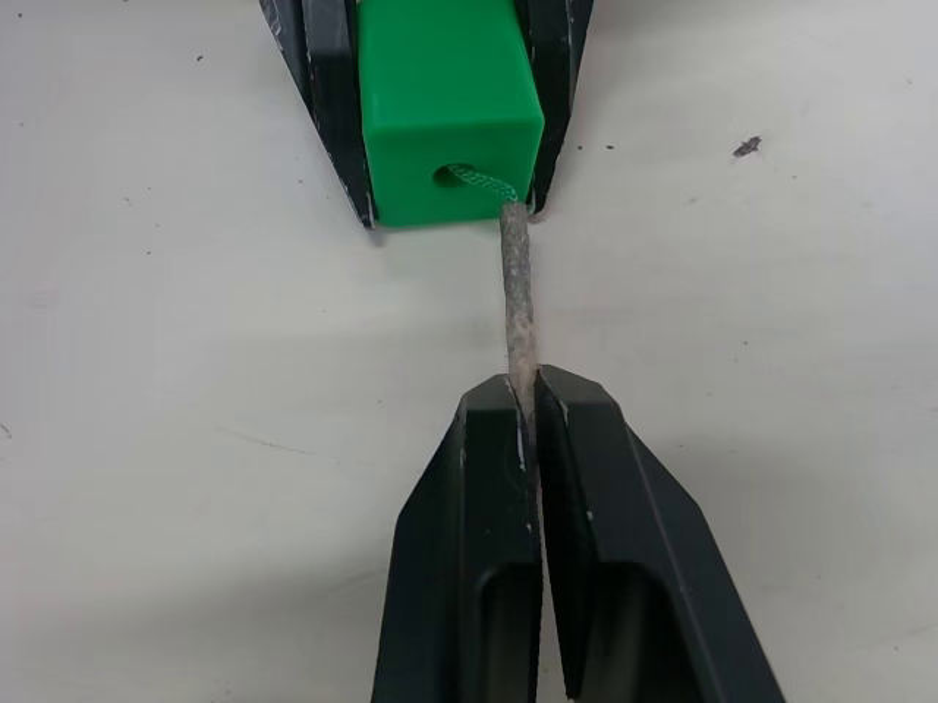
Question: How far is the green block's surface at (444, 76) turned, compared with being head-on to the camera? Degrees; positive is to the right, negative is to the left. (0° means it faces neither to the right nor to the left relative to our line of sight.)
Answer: 2

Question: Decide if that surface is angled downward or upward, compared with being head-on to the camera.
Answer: Up.

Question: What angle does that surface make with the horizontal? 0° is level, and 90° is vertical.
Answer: 3°.

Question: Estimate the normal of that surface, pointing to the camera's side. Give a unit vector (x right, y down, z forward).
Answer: x=0.05, y=-0.35, z=-0.94

